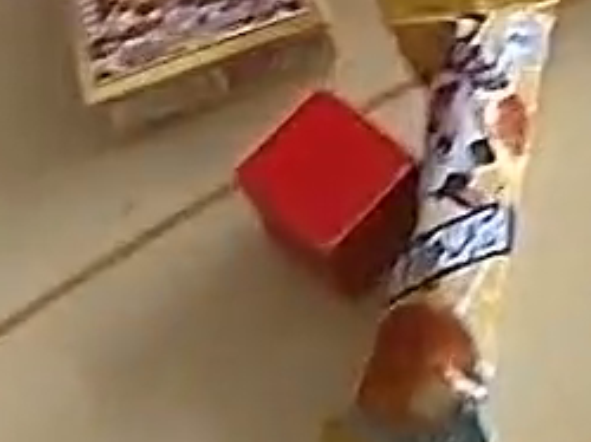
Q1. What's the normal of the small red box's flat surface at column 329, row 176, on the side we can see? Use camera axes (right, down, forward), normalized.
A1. x=-0.21, y=-0.37, z=-0.91

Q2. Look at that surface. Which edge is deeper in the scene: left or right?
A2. The left edge.

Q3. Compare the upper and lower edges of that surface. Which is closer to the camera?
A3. The lower edge.

